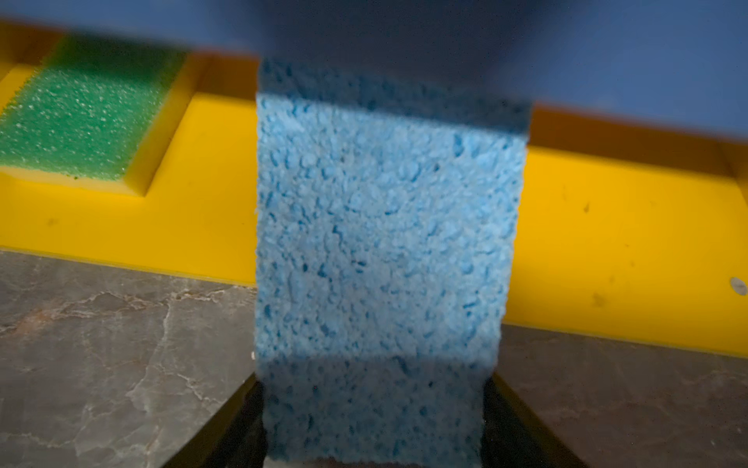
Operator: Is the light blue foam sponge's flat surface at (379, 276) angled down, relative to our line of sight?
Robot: yes
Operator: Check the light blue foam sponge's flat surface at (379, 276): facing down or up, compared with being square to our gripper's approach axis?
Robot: up
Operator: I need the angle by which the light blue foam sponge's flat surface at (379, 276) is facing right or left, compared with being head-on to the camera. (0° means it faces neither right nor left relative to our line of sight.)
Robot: right by 2 degrees
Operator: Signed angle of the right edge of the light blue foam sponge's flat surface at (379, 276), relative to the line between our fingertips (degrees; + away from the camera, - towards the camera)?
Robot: -1
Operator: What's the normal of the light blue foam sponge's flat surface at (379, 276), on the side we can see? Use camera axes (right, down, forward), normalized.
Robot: [0.02, 0.12, -0.99]
